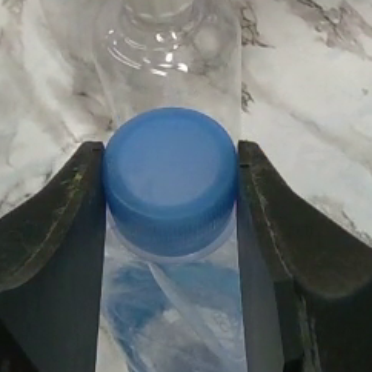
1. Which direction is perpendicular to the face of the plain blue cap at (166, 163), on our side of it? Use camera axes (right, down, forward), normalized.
x=-0.03, y=-0.49, z=-0.87
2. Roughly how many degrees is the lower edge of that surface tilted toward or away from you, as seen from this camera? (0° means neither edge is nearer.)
Toward by 31 degrees.
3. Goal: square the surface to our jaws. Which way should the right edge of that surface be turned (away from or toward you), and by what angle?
Turn it away from me by 1 degree.
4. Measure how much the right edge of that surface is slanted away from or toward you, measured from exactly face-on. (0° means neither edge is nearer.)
Toward by 4 degrees.
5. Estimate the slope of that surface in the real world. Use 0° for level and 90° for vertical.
4 degrees.
